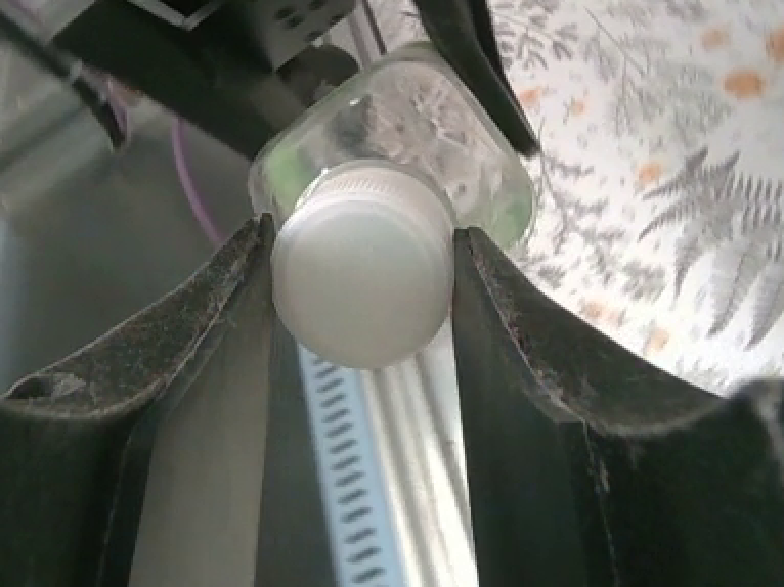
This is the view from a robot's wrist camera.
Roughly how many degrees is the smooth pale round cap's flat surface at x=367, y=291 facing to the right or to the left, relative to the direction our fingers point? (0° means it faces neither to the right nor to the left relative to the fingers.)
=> 1 deg to the left
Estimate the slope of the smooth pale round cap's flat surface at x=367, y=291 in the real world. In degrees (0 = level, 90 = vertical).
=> 59 deg
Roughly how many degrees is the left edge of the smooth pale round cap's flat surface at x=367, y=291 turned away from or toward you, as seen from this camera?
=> 2 deg away from me
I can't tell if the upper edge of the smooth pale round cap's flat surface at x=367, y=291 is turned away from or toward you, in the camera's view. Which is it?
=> Toward me
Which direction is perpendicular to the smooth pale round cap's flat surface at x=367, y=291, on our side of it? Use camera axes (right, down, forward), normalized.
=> (0.00, 0.44, -0.90)
